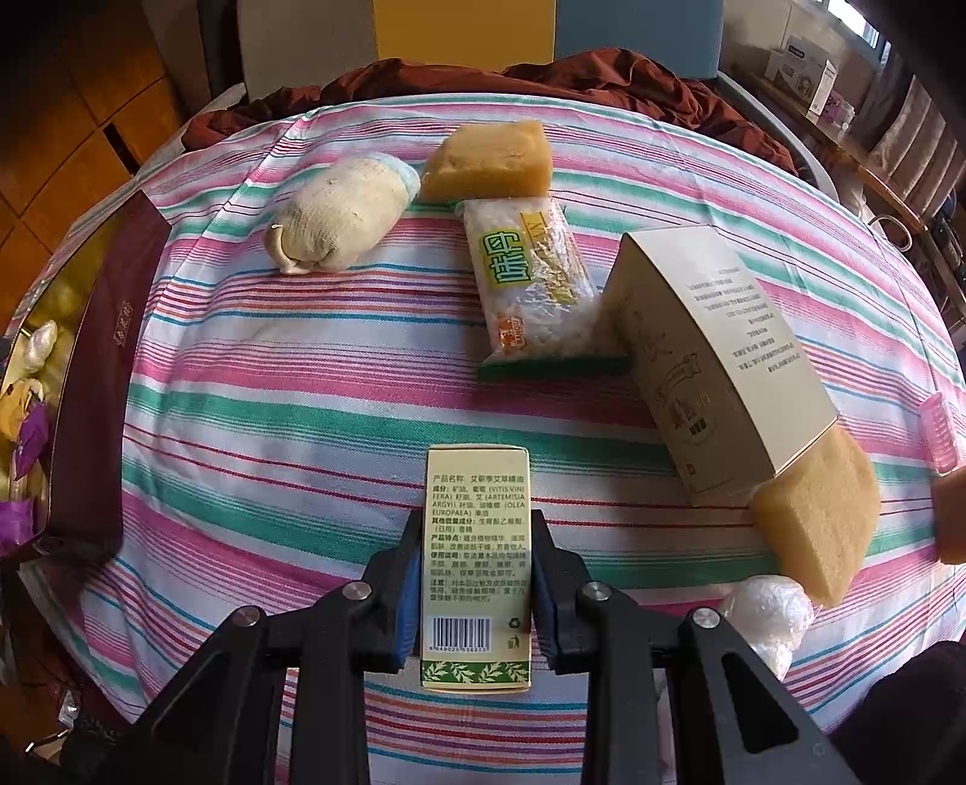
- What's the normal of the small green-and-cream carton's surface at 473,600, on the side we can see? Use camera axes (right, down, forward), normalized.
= (-0.03, -0.40, -0.91)
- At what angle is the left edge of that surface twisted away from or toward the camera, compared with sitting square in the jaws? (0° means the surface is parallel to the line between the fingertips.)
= Away by 3°.
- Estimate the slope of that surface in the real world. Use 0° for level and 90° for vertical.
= 2°.
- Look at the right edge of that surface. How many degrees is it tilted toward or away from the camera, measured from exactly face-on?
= Toward by 3°.
